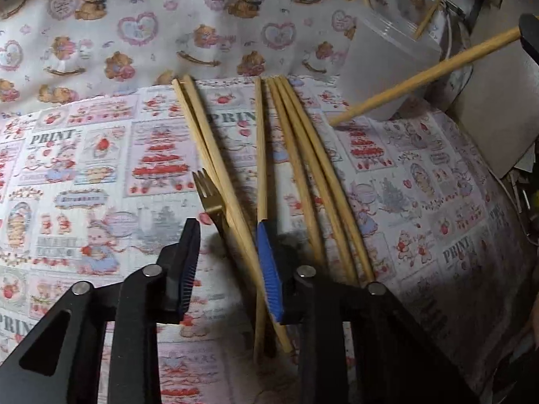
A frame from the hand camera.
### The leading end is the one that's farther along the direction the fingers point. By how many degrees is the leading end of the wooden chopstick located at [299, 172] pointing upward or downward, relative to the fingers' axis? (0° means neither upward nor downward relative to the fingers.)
upward by 39°

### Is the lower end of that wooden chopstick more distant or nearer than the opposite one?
nearer

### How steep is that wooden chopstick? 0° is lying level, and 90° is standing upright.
1°

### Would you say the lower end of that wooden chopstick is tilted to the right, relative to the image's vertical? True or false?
true

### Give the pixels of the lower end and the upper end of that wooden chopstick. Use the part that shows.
[320, 269] and [269, 77]

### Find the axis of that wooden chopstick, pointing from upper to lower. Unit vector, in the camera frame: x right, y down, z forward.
[0.15, 0.89, -0.42]

